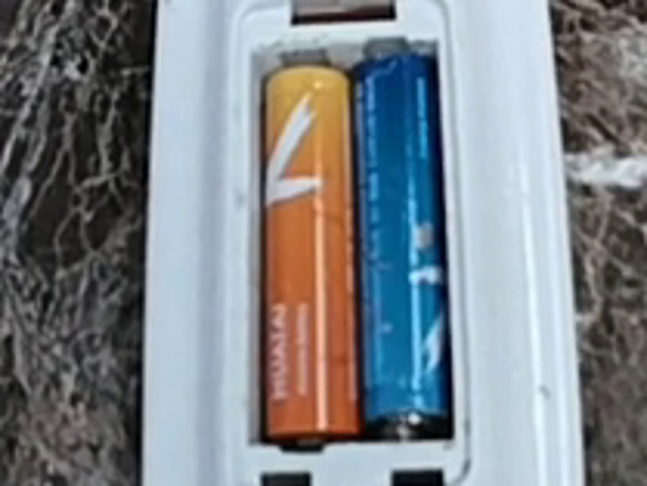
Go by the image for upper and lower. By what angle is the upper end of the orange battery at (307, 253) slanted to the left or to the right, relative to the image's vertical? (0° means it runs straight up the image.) to the left by 2 deg
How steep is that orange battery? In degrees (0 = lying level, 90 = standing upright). 1 deg
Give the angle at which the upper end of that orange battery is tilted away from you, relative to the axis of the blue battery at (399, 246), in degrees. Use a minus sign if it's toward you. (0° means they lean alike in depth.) 0
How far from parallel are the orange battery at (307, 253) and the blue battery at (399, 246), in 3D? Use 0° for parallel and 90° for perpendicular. 1 deg
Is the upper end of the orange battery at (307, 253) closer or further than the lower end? further
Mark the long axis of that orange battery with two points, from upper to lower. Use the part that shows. (302, 66) and (313, 440)
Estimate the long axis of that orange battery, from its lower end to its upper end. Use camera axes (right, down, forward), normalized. x=-0.03, y=-0.96, z=0.29
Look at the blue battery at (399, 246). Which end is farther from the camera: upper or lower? the upper end
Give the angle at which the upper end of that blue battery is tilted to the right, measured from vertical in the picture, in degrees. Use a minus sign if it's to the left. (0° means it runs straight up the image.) -2
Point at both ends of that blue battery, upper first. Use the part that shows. (392, 54) and (406, 438)
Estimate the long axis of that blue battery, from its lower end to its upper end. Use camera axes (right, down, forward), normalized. x=-0.02, y=-0.96, z=0.29
